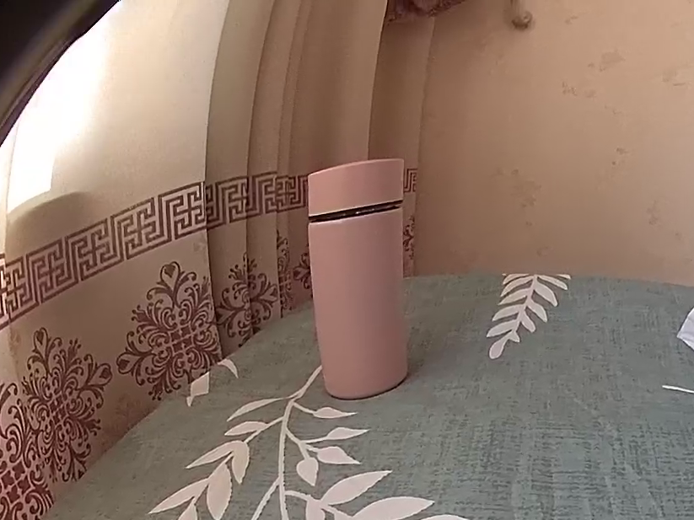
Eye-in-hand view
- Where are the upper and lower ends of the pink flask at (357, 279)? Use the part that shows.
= (361, 160) and (364, 398)
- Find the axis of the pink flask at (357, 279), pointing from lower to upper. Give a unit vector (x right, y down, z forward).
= (-0.08, -0.98, -0.18)
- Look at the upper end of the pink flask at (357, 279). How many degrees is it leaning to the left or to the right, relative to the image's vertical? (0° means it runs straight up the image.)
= 1° left
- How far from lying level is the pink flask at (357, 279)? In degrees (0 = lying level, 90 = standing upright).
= 87°
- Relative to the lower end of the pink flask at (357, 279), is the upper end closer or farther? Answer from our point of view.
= Closer
